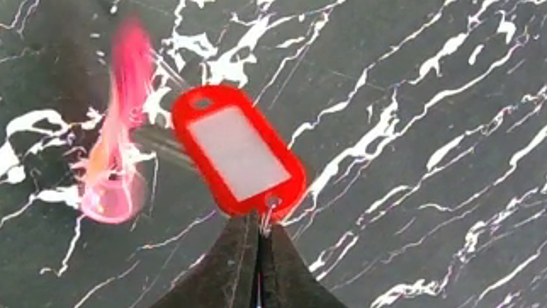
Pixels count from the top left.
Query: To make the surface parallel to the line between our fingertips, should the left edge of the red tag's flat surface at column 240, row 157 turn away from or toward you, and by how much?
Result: turn it 5° toward me
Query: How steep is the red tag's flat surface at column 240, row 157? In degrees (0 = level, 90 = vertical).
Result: 84°
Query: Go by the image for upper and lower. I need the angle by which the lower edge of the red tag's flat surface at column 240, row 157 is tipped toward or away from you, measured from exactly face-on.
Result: 38° toward
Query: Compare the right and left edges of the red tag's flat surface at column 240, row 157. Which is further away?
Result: left
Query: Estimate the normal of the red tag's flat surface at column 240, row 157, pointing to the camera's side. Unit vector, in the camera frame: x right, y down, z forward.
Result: [-0.08, -0.62, -0.78]
